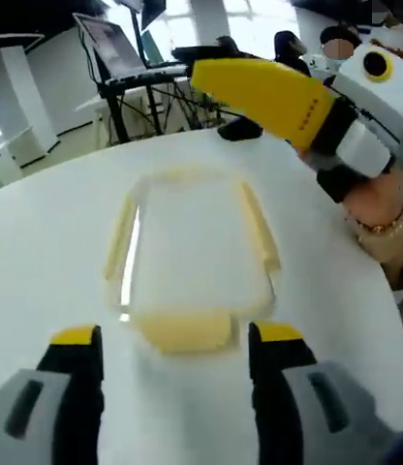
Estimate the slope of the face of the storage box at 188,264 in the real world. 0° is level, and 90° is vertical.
0°
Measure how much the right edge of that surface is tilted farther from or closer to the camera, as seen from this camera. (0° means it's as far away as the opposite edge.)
8° closer
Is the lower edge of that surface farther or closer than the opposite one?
Closer
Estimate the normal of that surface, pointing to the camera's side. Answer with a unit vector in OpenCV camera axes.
(-0.07, -0.67, -0.74)
